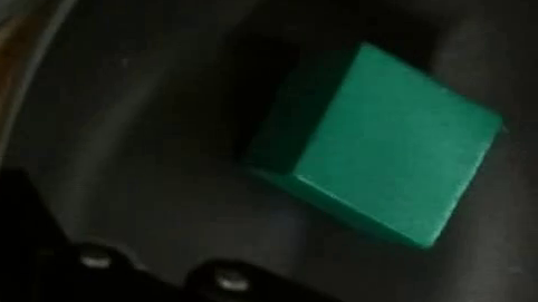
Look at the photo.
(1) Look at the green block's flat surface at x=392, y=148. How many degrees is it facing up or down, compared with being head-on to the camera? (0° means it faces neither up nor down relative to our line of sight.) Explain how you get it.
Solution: Normal (right, down, forward): x=0.41, y=0.14, z=-0.90
Result: down by 9°
